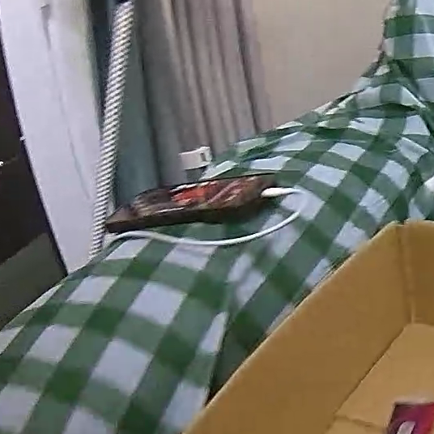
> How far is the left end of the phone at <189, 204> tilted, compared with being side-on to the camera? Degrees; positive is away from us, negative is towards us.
27
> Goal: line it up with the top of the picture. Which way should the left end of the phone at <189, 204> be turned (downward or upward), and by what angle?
turn it 9° up
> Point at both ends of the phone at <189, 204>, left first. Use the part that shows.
<105, 219> and <275, 192>
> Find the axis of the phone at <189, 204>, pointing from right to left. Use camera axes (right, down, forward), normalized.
x=-0.91, y=0.08, z=0.41
